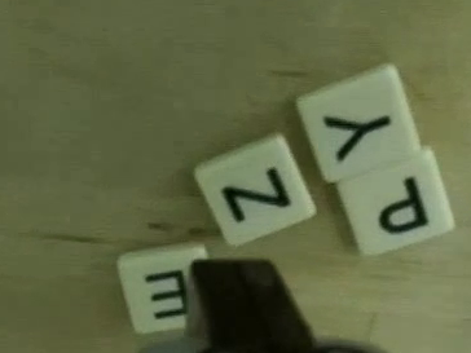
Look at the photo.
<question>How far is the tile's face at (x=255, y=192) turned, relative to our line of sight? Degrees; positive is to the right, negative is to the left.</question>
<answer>6</answer>
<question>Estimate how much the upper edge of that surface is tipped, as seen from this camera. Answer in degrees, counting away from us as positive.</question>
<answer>-25</answer>
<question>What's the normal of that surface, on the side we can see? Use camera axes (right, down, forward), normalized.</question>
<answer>[0.08, 0.41, -0.91]</answer>
